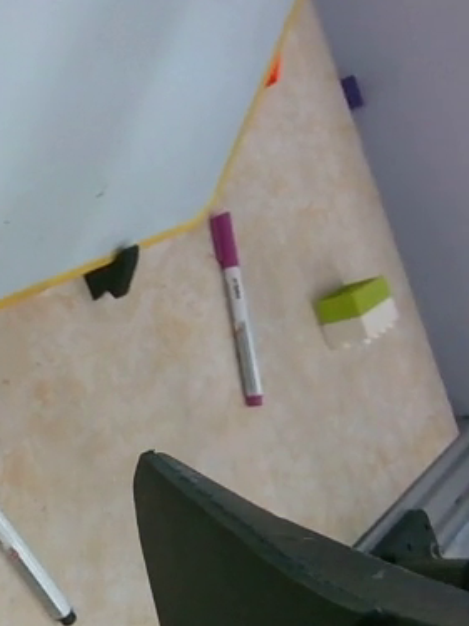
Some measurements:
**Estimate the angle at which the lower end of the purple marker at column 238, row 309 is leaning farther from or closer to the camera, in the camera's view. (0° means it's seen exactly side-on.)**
closer by 8°

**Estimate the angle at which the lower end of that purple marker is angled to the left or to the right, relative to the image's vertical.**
right by 11°

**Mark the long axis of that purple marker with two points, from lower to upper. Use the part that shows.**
column 256, row 406 and column 219, row 213

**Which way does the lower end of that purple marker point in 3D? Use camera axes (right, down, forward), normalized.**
[0.19, 0.97, -0.14]

